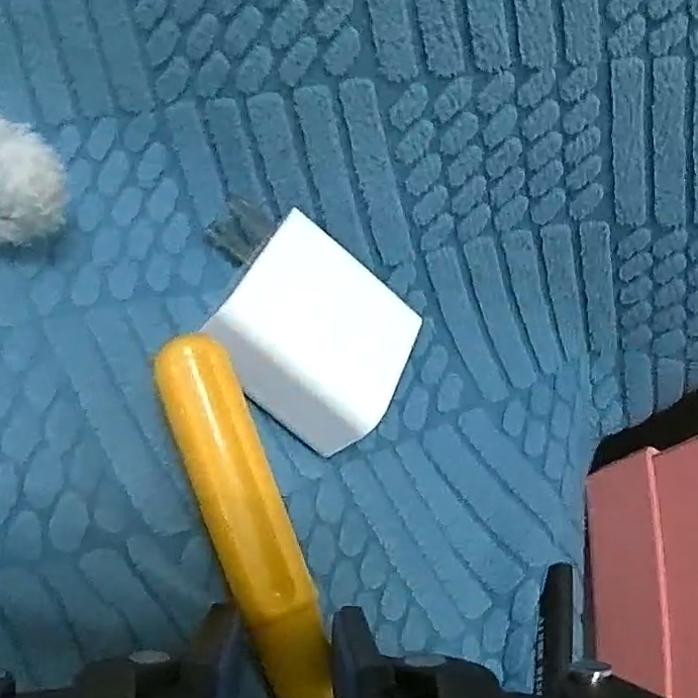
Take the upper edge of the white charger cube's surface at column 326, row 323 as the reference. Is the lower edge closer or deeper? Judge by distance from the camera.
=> closer
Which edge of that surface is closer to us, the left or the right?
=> the left edge
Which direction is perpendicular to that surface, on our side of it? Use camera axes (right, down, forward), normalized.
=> [0.58, -0.35, -0.73]
